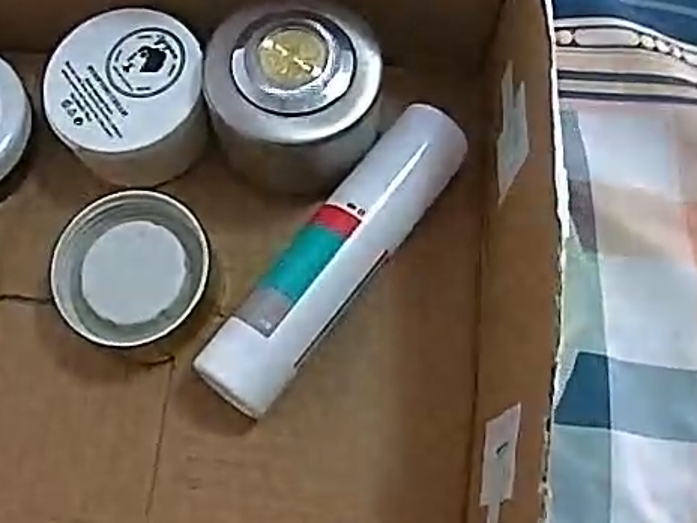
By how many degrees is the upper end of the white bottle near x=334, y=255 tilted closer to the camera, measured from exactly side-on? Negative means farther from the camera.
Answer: -14
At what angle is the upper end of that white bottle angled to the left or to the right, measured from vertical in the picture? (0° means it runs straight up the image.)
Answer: 39° right.
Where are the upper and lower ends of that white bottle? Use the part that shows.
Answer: x=446, y=115 and x=220, y=394
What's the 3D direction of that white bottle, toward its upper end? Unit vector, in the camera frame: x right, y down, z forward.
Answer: (0.61, -0.76, 0.24)
